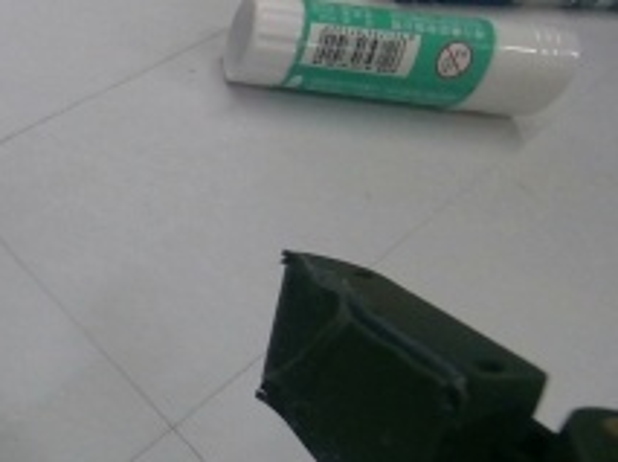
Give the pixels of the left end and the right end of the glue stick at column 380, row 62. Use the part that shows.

column 225, row 53 and column 573, row 72

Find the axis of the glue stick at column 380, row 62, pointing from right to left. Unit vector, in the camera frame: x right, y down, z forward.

[-0.91, -0.10, -0.41]

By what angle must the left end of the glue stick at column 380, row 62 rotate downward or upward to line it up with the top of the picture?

turn it down by 3 deg

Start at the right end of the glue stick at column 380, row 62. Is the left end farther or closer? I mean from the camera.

closer

